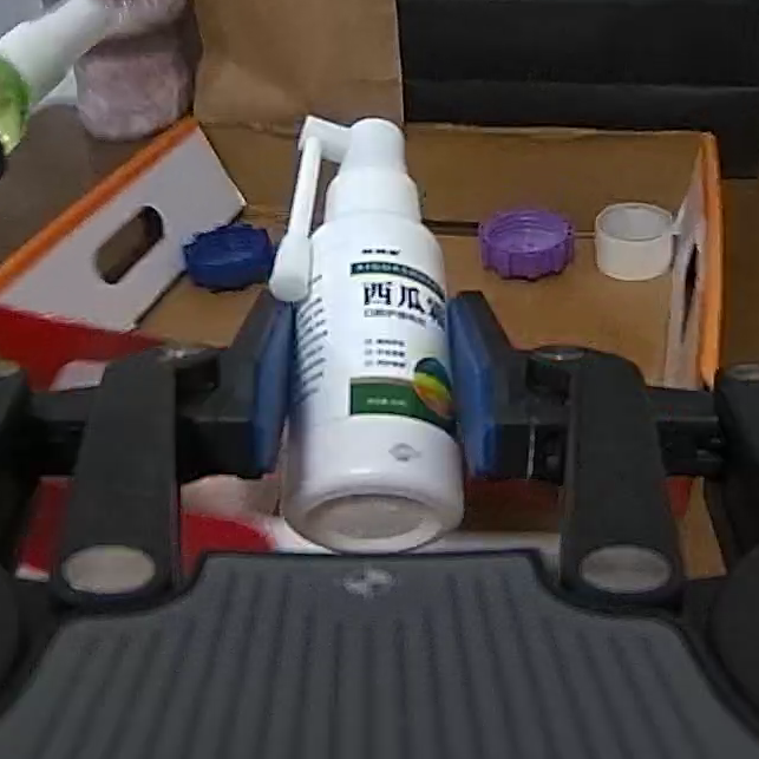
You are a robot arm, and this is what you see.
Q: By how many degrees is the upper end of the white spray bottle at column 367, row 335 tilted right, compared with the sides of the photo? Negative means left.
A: -4
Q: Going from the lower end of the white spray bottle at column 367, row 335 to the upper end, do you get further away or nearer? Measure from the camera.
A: further away
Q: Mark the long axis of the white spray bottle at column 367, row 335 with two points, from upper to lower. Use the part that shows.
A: column 353, row 114 and column 381, row 553
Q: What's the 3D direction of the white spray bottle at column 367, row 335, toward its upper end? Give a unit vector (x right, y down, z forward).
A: (-0.05, -0.73, 0.68)
